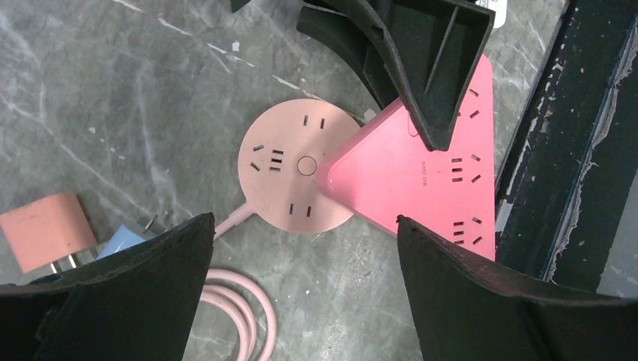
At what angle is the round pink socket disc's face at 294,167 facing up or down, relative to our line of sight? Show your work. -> Normal (right, down, forward): x=0.14, y=-0.04, z=-0.99
Result: up by 5 degrees
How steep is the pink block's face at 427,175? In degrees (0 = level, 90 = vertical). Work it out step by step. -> Normal (right, down, forward): x=0.22, y=0.08, z=-0.97
Up: x=0.14, y=-0.04, z=-0.99
Result: 9 degrees
